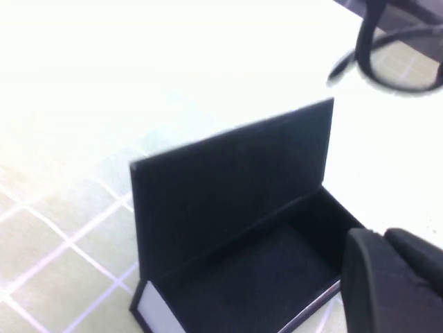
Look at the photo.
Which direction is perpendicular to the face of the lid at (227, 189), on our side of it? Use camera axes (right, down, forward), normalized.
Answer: (0.67, 0.40, -0.62)
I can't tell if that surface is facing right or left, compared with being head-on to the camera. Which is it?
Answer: Right
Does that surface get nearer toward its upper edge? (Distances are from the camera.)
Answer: Yes
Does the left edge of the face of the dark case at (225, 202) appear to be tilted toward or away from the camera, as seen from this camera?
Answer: Toward
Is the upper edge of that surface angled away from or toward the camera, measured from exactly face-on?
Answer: Toward
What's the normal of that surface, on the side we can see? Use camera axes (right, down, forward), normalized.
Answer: (0.67, 0.41, -0.62)
